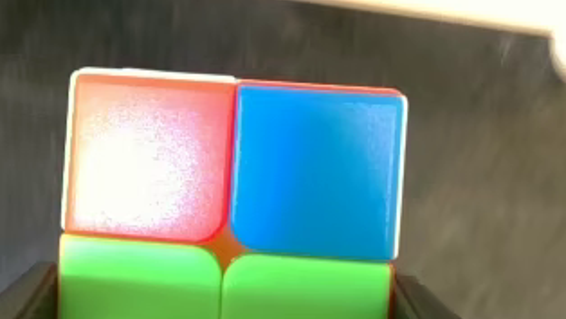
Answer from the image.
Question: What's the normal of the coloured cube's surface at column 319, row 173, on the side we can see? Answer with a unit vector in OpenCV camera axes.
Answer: x=0.05, y=-0.02, z=-1.00

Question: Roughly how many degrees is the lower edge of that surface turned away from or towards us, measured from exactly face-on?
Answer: 0 degrees.

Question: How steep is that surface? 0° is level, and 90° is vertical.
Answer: 18 degrees.

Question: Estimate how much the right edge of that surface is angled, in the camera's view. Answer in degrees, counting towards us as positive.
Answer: -6

